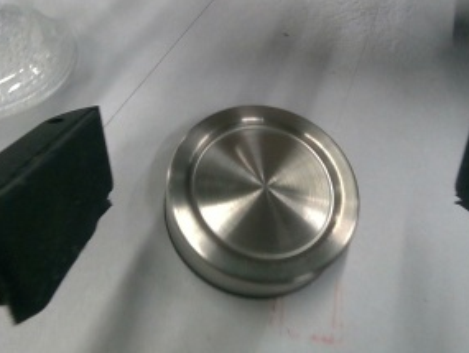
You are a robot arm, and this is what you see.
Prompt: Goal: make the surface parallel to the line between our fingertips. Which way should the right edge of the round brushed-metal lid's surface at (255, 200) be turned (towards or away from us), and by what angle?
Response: turn it 12° towards us

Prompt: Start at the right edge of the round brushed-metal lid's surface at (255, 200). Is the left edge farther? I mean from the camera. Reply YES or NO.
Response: NO

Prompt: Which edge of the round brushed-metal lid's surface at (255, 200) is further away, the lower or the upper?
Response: the upper edge

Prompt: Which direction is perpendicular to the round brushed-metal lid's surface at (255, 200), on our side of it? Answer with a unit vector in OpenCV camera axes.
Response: [0.14, -0.42, -0.90]

